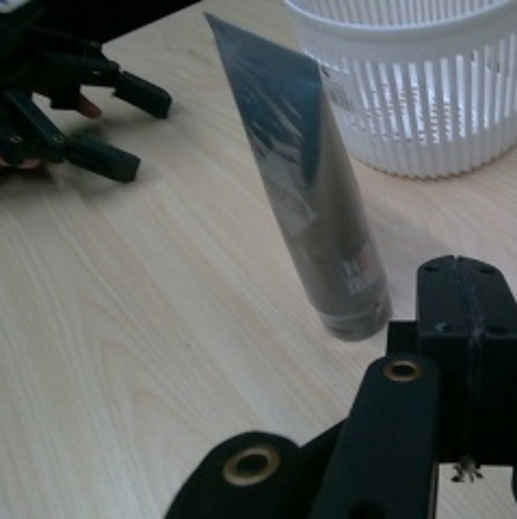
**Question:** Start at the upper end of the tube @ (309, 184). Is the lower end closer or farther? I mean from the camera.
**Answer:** Farther.

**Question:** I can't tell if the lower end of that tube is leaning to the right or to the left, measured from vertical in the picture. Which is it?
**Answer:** To the right.

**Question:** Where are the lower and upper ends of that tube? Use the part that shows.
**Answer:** (363, 339) and (247, 5)

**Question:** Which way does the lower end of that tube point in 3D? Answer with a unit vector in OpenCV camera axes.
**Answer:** x=0.35, y=0.71, z=0.62

